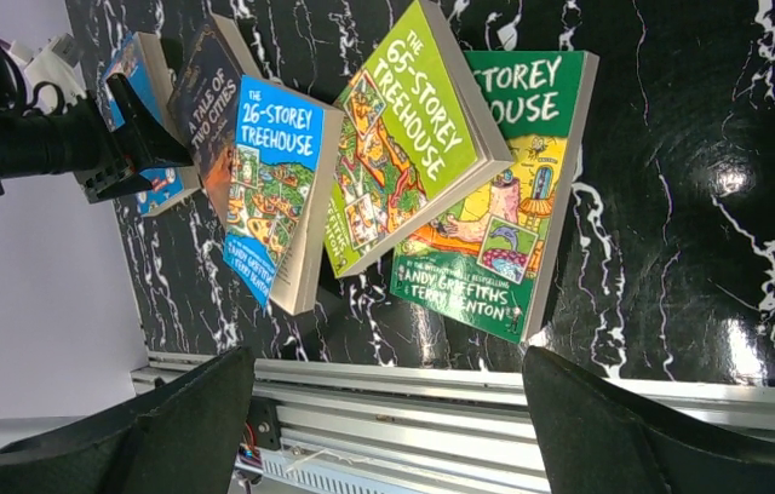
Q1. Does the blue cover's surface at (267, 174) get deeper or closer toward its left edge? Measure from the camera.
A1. Deeper

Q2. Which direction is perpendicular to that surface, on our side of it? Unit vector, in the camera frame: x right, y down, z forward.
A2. x=-0.69, y=0.09, z=-0.72

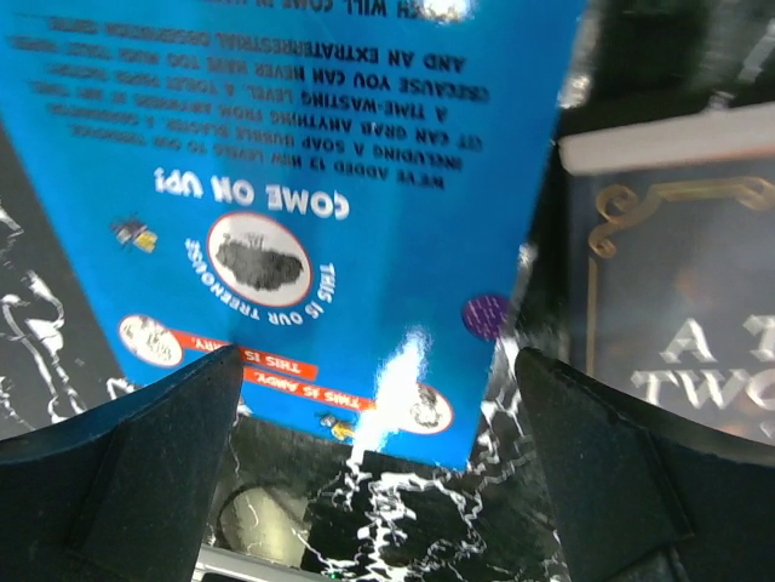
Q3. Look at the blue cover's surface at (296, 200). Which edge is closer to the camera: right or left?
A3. The right edge

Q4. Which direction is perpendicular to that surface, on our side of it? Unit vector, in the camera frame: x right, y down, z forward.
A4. x=-0.25, y=0.59, z=-0.77

